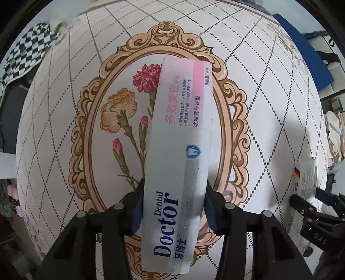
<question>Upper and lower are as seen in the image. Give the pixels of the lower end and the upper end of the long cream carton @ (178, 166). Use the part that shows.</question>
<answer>(165, 274) and (188, 57)</answer>
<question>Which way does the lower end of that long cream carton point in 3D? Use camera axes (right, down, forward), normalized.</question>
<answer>x=-0.10, y=0.99, z=-0.12</answer>
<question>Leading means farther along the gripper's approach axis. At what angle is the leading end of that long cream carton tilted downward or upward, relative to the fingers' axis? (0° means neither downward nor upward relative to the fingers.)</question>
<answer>70 deg up.</answer>
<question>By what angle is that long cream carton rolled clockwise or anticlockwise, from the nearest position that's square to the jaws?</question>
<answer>6 deg clockwise.</answer>
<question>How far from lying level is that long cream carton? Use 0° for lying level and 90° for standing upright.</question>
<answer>1 deg.</answer>
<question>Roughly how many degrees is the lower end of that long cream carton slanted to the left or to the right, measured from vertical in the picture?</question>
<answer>6 deg left.</answer>
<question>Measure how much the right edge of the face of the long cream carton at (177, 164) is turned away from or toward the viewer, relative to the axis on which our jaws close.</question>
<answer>1 deg toward.</answer>
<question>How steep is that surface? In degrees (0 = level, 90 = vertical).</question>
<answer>3 deg.</answer>
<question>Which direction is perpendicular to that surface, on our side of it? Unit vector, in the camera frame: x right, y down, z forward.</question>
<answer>x=-0.02, y=-0.13, z=-0.99</answer>
